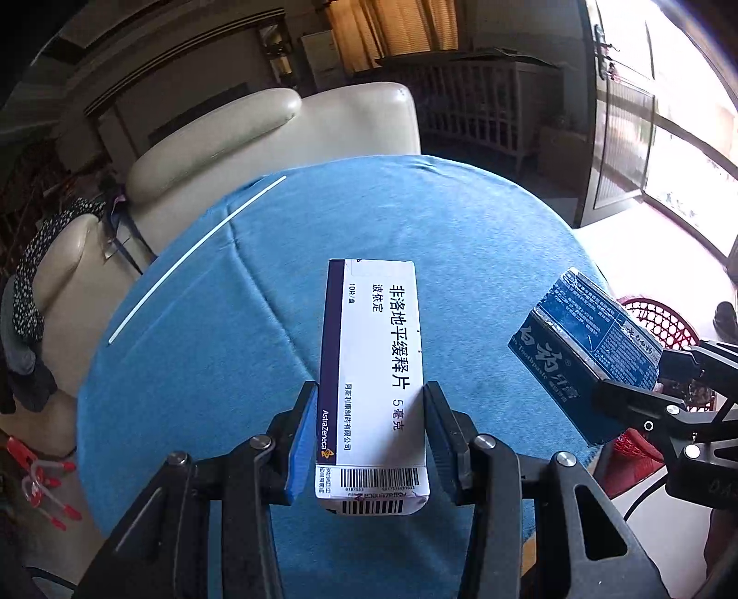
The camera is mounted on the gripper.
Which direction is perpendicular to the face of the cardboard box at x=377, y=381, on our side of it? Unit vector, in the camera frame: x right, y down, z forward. x=0.08, y=-0.52, z=-0.85
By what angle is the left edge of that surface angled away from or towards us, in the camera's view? 6 degrees towards
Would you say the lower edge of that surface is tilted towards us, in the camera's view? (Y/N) Y
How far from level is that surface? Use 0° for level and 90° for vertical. 21 degrees
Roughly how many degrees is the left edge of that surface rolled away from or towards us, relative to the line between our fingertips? 4 degrees towards
